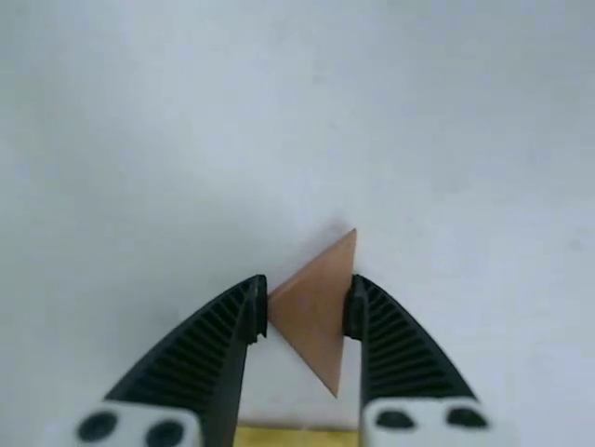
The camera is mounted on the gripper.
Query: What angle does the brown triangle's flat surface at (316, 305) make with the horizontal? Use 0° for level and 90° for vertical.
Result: 7°
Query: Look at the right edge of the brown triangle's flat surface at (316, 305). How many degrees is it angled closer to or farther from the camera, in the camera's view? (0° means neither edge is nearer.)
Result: 8° farther from the camera
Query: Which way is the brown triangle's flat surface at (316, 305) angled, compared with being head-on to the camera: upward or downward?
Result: Downward
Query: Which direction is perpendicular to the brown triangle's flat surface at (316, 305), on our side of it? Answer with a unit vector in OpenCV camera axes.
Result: (0.09, 0.21, -0.97)
